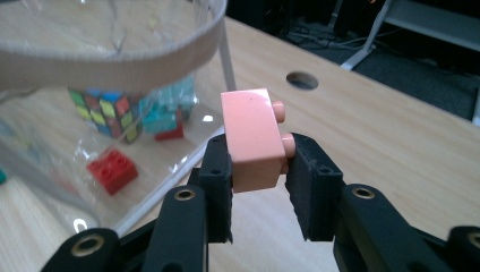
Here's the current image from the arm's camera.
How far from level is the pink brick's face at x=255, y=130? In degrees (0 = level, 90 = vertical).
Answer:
15°
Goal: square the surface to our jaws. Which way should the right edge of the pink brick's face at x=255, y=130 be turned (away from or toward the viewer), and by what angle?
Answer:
turn it away from the viewer by 2°
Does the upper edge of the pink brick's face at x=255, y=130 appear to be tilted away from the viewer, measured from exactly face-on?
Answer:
yep
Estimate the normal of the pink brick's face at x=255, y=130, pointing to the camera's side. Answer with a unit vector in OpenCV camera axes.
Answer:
(-0.02, -0.47, -0.88)
